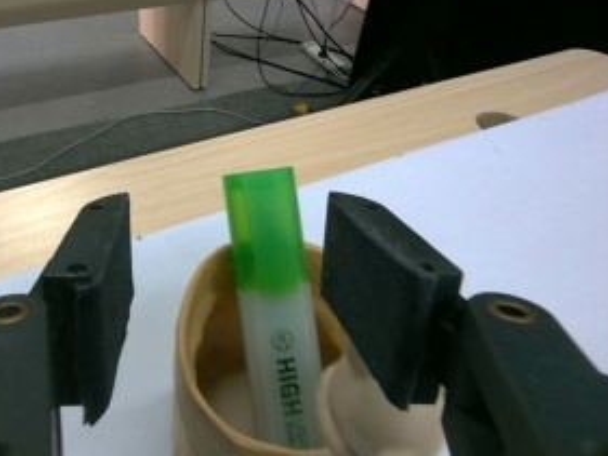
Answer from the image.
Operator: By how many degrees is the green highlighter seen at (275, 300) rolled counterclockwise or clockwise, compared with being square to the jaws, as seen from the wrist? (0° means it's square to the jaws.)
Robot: 6° counterclockwise
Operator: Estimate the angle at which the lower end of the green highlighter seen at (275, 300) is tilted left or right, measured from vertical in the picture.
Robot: 6° right
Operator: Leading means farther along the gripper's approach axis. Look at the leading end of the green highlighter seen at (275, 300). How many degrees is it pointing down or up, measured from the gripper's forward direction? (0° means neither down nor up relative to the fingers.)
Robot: 66° up
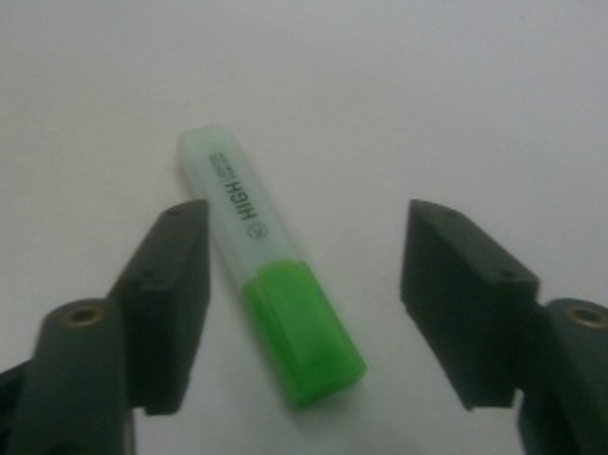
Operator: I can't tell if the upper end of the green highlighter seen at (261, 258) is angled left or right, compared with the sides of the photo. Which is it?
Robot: Left
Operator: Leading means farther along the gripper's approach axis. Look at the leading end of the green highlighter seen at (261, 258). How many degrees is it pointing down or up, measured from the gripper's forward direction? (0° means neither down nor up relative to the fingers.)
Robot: 29° up
